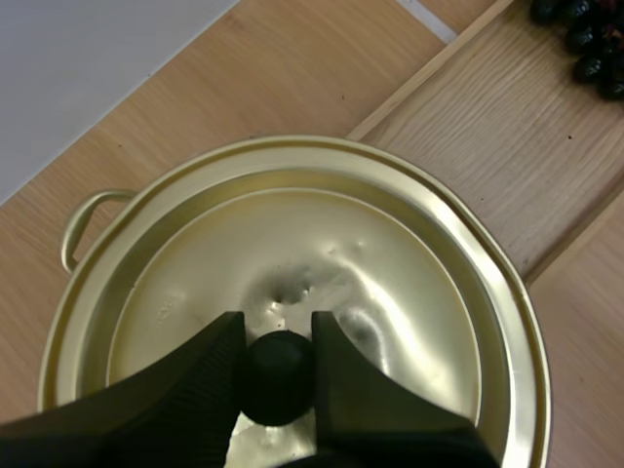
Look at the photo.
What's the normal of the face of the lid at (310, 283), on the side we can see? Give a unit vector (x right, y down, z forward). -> x=-0.08, y=-0.17, z=-0.98
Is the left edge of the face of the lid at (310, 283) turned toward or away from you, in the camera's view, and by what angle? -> 5 degrees away from me
